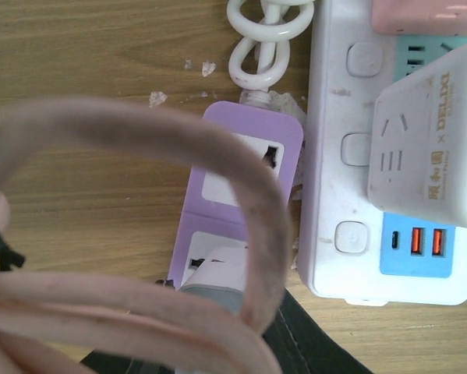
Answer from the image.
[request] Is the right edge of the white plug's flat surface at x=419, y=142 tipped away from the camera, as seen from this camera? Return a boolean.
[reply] false
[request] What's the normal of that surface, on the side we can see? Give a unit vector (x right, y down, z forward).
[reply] x=-1.00, y=-0.05, z=-0.04
